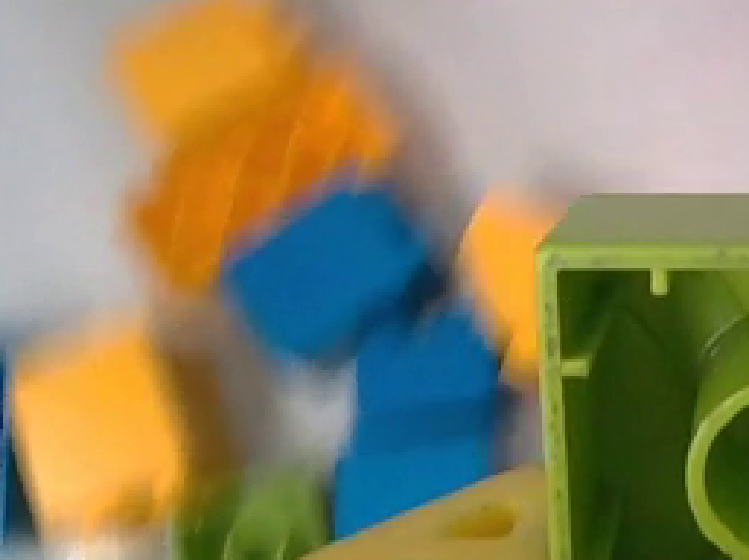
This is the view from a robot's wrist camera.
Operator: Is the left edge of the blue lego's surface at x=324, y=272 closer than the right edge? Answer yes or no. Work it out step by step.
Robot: Normal (right, down, forward): (-0.28, -0.26, -0.92)
Result: no
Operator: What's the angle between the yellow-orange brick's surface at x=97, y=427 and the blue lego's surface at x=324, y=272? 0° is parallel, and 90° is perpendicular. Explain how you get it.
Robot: Normal (right, down, forward): (-0.30, -0.22, -0.93)
Other normal: (-0.28, -0.26, -0.92)
Result: 3°
